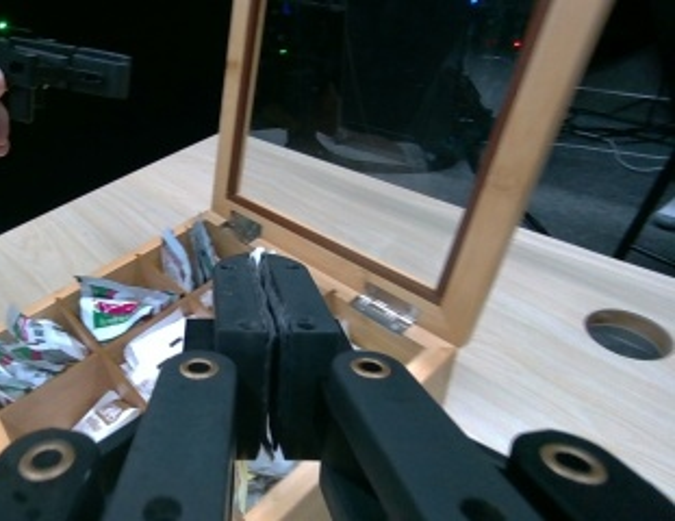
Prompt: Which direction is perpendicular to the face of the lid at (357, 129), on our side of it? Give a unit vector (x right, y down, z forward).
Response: [-0.61, 0.21, -0.77]

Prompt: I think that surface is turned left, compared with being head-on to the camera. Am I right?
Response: Yes

